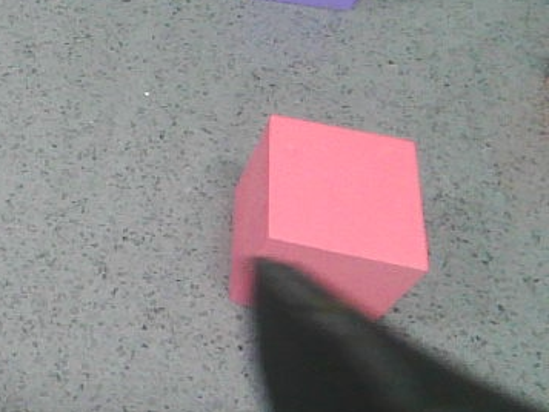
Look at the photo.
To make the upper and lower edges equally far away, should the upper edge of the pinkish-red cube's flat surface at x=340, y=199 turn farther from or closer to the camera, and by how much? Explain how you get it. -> Normal (right, down, forward): (0.28, -0.50, -0.82)
Result: Turn it 33° closer to the camera.
